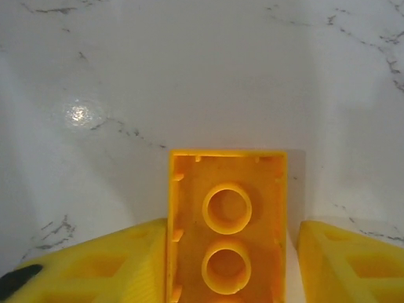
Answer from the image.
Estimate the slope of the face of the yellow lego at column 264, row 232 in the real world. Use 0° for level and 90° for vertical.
2 deg.
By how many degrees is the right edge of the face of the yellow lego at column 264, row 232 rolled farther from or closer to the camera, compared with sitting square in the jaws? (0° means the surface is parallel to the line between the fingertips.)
1 deg farther.
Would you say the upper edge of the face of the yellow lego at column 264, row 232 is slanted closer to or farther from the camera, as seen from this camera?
Closer.
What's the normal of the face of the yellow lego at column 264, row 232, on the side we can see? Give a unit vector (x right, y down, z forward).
[-0.11, 0.11, -0.99]
